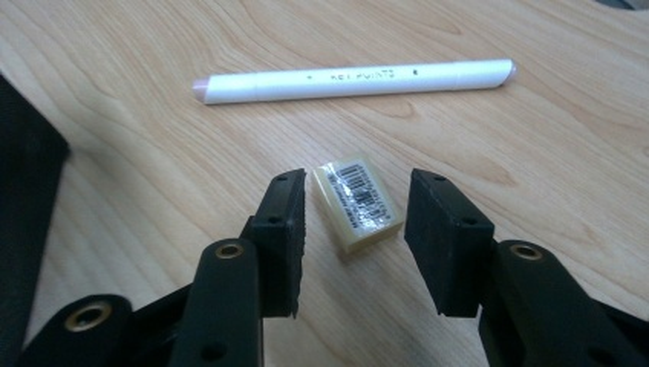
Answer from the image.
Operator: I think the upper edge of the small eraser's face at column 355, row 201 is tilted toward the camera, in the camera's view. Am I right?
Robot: no
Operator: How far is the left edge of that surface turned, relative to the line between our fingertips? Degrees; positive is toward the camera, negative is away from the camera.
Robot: -2
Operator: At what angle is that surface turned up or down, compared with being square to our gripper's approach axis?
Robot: up by 45 degrees
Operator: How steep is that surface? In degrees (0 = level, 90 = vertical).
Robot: 2 degrees
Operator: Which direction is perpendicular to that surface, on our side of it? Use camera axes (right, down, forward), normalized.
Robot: x=-0.03, y=-0.45, z=-0.89
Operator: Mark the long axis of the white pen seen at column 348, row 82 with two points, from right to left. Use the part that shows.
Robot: column 514, row 73 and column 193, row 91
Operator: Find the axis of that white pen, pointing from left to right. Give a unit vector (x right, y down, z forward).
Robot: x=1.00, y=-0.06, z=0.03
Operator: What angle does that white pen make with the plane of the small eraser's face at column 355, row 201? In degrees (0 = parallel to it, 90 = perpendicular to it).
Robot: 2 degrees
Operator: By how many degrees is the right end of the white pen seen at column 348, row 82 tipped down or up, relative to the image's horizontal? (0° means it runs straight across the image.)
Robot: up by 3 degrees
